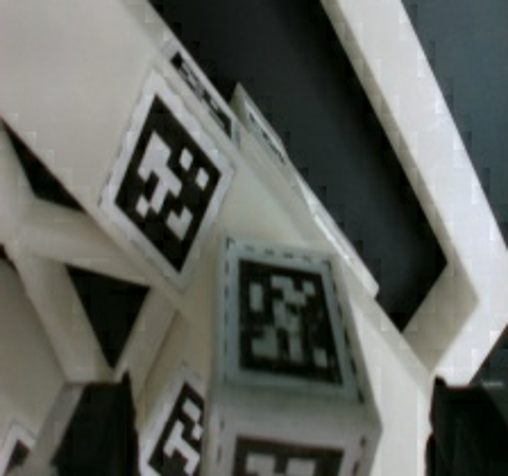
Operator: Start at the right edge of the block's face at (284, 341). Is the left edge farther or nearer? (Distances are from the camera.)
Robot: Nearer.
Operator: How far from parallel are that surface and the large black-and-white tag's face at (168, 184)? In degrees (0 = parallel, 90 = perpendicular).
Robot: 77 degrees.
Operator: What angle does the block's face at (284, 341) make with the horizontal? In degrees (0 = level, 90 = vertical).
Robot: 77 degrees.
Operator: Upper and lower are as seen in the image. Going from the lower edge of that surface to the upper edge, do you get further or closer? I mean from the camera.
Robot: Further.
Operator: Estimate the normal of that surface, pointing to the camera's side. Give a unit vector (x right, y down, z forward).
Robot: x=0.14, y=-0.83, z=-0.54
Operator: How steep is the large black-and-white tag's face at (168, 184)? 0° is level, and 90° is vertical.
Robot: 3 degrees.
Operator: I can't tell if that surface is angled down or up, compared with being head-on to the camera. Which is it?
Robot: Down.
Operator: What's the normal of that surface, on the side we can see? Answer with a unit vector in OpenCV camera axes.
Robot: x=0.06, y=0.35, z=-0.94
